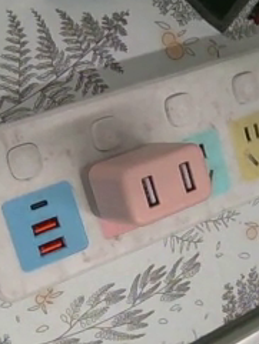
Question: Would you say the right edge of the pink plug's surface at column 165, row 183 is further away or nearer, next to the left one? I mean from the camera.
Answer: further away

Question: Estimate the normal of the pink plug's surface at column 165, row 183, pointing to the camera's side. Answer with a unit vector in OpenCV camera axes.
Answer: [0.44, 0.02, -0.90]

